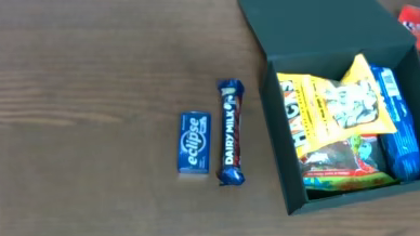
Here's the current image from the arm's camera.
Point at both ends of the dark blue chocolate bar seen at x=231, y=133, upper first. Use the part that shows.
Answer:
x=231, y=79 and x=230, y=184
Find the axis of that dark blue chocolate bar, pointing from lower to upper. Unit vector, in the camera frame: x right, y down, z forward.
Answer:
x=0.03, y=-0.90, z=0.43
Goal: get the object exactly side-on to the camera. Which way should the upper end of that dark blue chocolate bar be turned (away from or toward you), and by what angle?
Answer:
Turn it 24° toward me.
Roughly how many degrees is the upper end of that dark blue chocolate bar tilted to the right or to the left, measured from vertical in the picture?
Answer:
0°.
